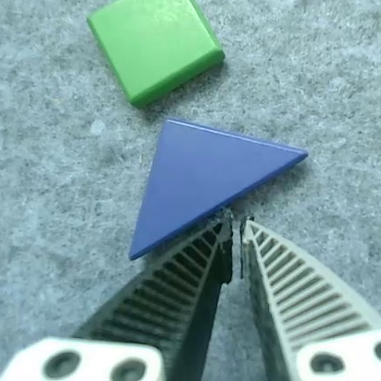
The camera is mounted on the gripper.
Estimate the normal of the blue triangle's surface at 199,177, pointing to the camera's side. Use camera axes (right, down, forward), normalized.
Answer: (-0.25, -0.05, -0.97)
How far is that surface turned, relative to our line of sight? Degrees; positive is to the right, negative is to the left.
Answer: -13
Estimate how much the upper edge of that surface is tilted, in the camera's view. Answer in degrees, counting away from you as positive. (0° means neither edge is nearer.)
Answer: 5
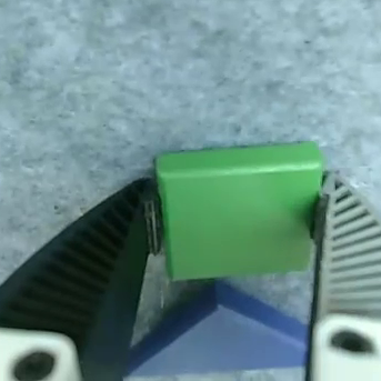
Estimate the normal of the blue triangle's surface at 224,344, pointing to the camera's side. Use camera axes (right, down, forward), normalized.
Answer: (0.01, 0.70, -0.72)
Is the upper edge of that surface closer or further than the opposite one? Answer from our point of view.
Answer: Closer.
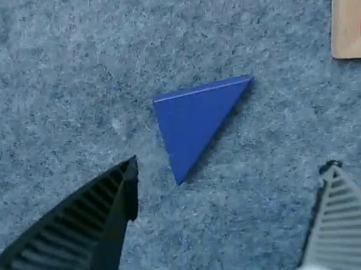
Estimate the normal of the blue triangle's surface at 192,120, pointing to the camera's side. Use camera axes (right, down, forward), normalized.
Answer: (-0.05, 0.34, -0.94)
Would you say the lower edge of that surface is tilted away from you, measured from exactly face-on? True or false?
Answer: True.
